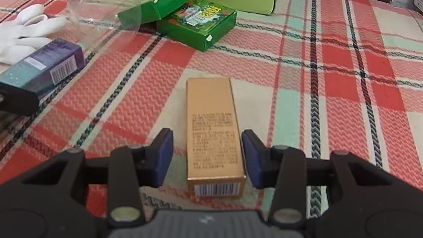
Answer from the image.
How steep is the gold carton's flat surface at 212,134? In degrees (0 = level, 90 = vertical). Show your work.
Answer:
Normal (right, down, forward): (0.00, -0.65, -0.76)
Up: (0.04, -0.66, -0.75)
Result: 2°
